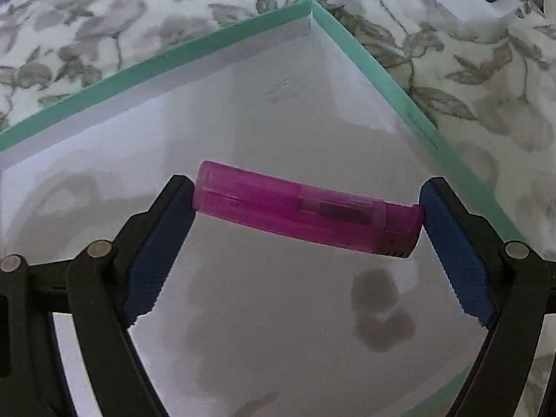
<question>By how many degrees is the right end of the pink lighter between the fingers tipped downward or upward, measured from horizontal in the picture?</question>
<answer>15° down</answer>
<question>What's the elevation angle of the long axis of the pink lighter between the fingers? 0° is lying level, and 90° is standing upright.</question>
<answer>2°</answer>
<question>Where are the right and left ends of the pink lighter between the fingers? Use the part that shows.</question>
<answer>[420, 238] and [196, 179]</answer>
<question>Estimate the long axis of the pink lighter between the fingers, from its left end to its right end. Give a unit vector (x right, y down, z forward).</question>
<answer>(0.96, 0.27, -0.08)</answer>
